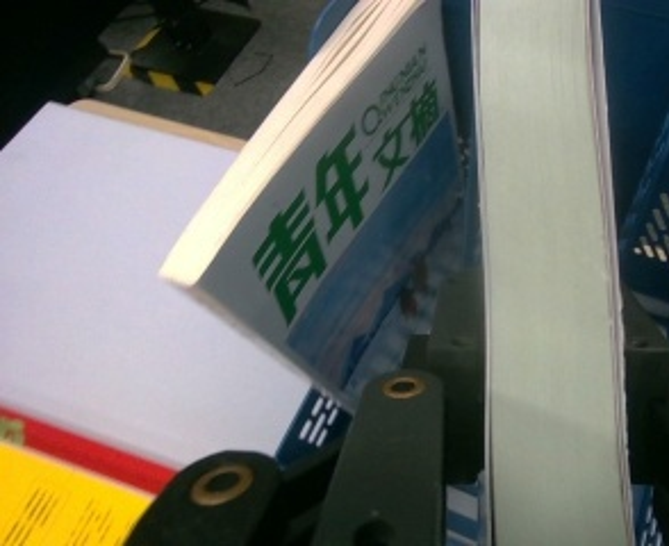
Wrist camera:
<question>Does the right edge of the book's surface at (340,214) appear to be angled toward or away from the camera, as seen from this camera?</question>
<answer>away</answer>
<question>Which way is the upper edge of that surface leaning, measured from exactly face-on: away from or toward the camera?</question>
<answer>toward</answer>
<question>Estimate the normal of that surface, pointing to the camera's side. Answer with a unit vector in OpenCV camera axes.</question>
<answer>[0.78, 0.36, -0.51]</answer>
